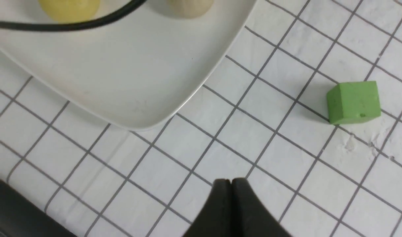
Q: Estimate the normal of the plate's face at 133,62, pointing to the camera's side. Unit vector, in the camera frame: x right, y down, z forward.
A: x=-0.04, y=-0.23, z=-0.97
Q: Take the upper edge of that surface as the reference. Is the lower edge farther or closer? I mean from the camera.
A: Closer.
